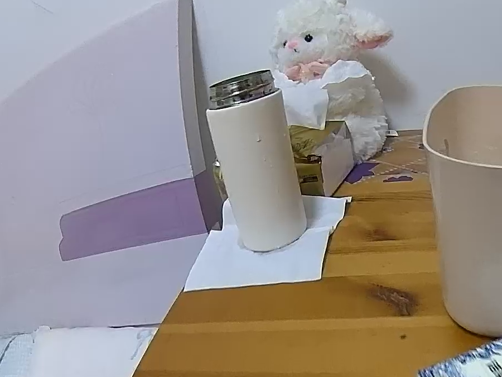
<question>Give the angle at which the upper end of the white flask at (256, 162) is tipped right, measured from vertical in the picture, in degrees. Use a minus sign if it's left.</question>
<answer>-14</answer>
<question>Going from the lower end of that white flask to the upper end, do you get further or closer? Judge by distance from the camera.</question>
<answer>Closer.</answer>
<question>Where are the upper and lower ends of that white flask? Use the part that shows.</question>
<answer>(237, 75) and (280, 248)</answer>
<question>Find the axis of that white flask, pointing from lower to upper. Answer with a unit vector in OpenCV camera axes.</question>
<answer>[-0.28, -0.90, -0.33]</answer>
